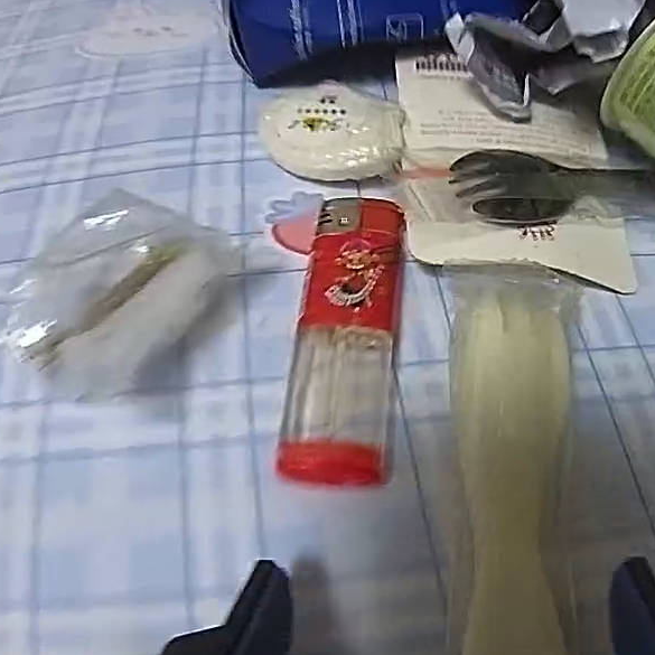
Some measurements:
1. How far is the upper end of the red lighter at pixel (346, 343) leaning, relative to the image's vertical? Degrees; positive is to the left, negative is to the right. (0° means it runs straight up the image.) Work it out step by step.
Ends: upper (366, 197); lower (330, 489)
Result: -7
